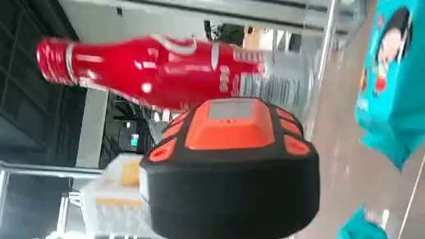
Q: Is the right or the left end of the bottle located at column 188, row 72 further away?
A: left
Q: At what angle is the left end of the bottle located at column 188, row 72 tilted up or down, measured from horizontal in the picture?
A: up by 3°
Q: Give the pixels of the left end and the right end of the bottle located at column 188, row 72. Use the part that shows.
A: column 38, row 63 and column 313, row 80
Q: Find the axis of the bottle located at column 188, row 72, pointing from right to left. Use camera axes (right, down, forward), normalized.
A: x=-0.99, y=-0.03, z=0.12
